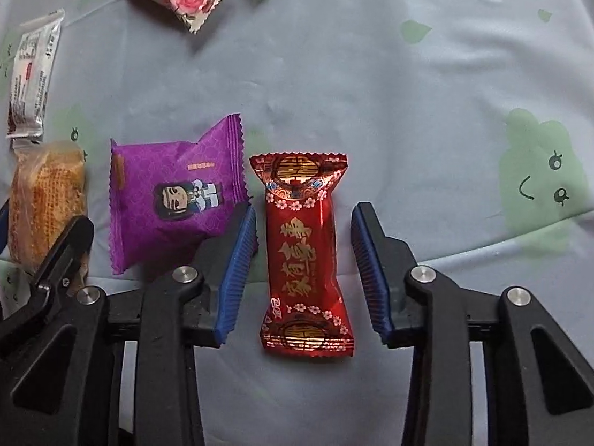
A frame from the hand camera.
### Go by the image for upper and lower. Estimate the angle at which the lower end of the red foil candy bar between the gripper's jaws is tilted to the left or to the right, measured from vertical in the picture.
2 degrees right

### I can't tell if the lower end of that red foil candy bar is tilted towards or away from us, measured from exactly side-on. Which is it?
Away

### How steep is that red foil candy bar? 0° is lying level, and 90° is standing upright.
0 degrees

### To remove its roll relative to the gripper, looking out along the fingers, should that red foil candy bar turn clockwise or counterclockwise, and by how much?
Turn it 2 degrees CW

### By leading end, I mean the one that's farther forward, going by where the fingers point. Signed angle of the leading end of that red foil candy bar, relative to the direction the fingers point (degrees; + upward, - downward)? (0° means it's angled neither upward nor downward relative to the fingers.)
64

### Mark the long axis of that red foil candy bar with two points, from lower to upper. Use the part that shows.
(306, 360) and (298, 151)

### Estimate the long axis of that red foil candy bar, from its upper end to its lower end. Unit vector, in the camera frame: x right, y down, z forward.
x=0.03, y=0.99, z=0.10

